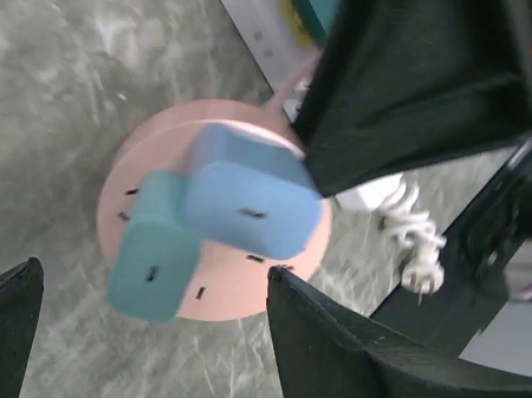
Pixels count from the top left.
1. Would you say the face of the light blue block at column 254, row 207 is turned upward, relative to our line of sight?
nope
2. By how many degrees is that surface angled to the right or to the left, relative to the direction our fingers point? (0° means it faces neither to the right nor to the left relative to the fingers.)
to the left by 3 deg
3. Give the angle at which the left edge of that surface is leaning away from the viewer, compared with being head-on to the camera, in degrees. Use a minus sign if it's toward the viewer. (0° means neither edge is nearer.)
-6
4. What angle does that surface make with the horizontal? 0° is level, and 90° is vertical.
39 deg
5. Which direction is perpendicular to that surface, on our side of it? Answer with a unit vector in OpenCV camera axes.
(0.12, 0.41, -0.90)
